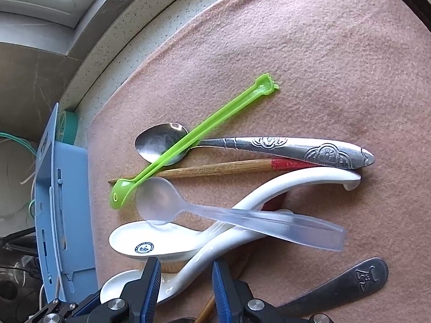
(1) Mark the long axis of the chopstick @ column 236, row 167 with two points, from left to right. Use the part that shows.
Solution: column 155, row 175 and column 317, row 163
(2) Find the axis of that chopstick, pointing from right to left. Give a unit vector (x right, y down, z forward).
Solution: [-0.82, 0.10, 0.56]
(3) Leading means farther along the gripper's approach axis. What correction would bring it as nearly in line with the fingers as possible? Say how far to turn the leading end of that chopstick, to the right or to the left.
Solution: turn it to the right by 48°
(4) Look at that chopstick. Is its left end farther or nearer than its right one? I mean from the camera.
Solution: farther
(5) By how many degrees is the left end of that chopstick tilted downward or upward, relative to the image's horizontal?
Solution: downward by 5°
